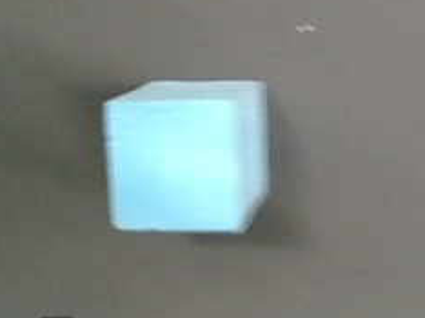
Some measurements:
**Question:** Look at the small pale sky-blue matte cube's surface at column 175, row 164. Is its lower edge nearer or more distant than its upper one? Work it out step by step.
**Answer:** Normal (right, down, forward): [-0.22, 0.24, -0.95]
Result: More distant.

